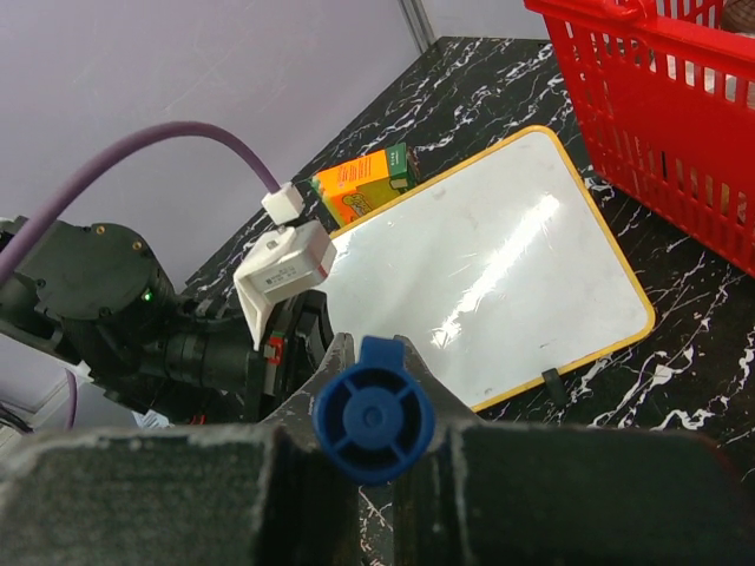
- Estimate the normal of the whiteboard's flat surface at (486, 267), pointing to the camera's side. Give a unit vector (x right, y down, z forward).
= [-0.36, 0.01, -0.93]
